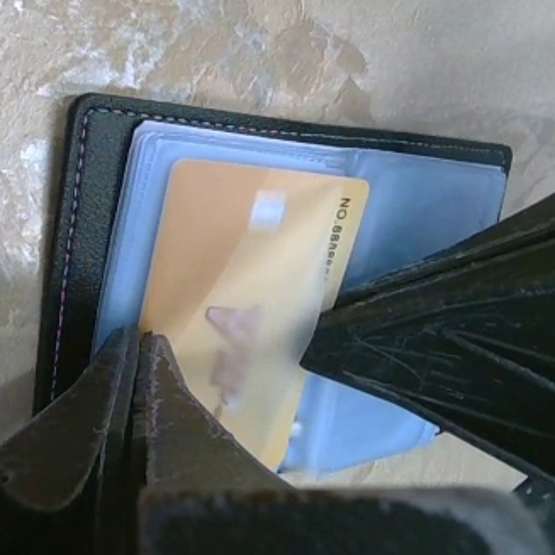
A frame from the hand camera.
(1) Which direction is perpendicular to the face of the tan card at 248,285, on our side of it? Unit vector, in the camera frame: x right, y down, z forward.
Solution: [0.52, 0.34, -0.78]
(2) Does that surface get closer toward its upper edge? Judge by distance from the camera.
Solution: yes
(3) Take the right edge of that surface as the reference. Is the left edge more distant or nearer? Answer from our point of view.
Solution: nearer
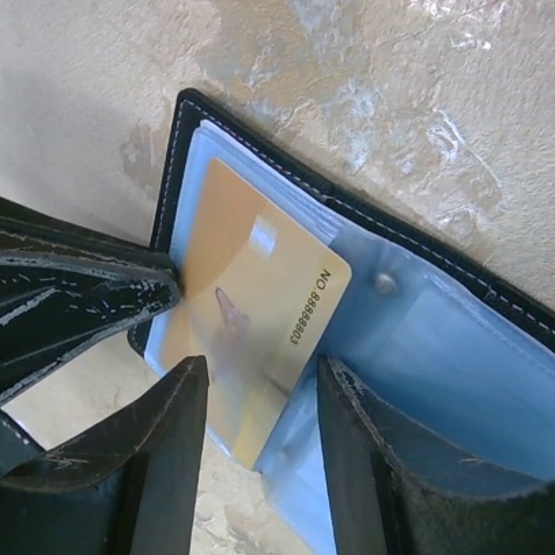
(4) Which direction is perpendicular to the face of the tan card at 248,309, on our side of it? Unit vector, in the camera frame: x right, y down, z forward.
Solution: [-0.66, 0.25, -0.71]
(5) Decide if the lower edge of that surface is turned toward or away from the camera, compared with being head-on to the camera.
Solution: away
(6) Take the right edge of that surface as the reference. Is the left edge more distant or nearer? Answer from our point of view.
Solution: more distant
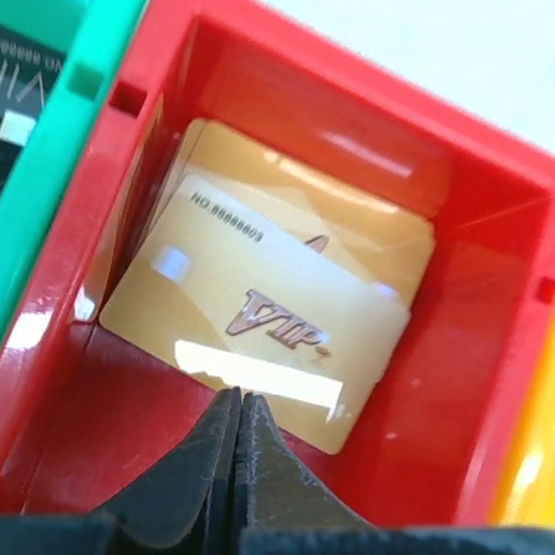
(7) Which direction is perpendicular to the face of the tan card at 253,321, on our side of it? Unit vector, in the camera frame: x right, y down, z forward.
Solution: [0.22, -0.04, -0.98]
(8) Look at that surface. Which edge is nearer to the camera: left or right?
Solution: left
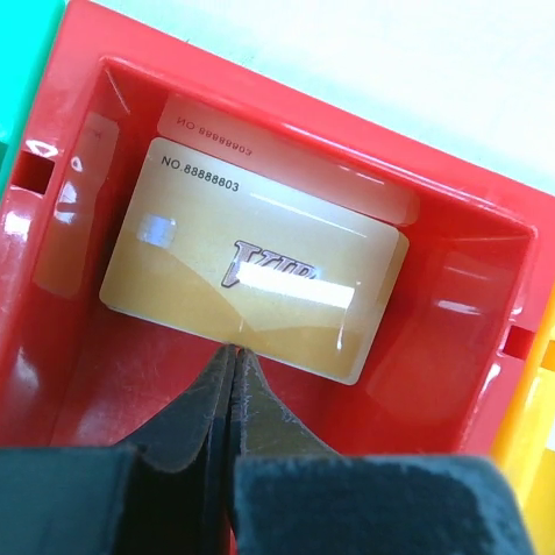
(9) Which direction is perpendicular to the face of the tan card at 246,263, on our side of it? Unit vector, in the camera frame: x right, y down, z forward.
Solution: [0.17, 0.11, -0.98]
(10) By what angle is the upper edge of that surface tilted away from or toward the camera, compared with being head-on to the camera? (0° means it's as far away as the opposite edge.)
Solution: toward by 5 degrees
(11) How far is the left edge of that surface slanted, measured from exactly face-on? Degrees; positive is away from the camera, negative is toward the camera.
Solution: -6
